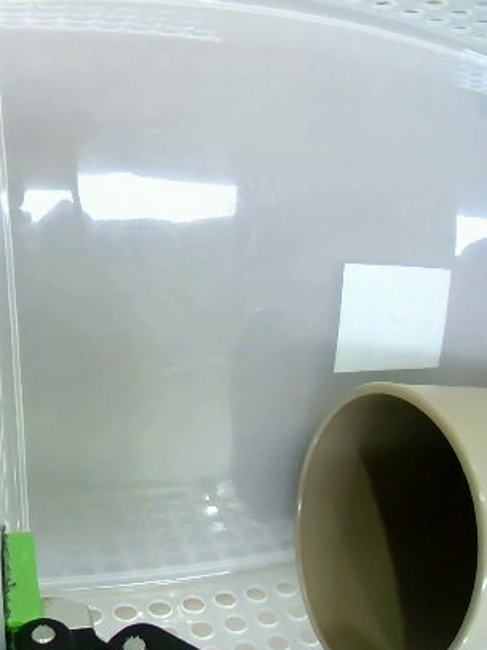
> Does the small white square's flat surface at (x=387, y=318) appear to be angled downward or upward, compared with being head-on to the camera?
Downward
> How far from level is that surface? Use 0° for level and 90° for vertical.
3°
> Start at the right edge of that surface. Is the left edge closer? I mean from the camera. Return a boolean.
True
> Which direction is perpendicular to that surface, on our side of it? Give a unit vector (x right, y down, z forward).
[0.38, 0.28, -0.88]
